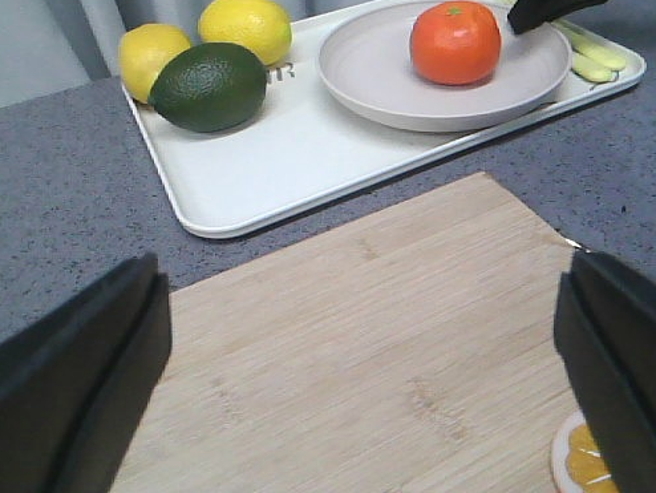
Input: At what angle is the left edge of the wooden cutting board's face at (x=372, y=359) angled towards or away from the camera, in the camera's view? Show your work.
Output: Normal (right, down, forward): (-0.10, -0.74, -0.67)
Result: Away by 5°
